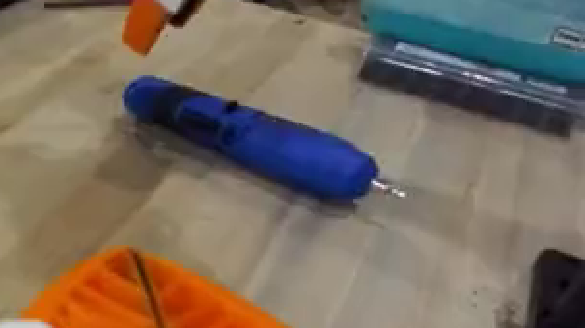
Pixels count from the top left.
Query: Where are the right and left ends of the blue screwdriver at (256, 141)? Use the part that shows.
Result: (402, 198) and (126, 90)
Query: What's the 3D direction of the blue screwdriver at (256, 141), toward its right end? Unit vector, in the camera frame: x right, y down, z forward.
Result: x=0.89, y=0.41, z=-0.21
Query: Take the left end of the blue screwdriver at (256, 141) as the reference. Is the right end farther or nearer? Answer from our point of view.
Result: nearer
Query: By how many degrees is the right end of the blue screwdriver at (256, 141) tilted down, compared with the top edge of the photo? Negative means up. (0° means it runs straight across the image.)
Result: 21
